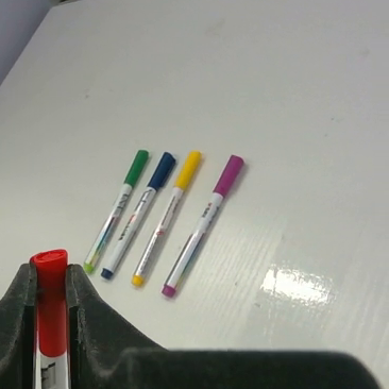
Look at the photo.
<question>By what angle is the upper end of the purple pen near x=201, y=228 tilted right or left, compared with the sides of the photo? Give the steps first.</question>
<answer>Ends: upper x=238, y=157; lower x=166, y=295
Result: 28° right</answer>
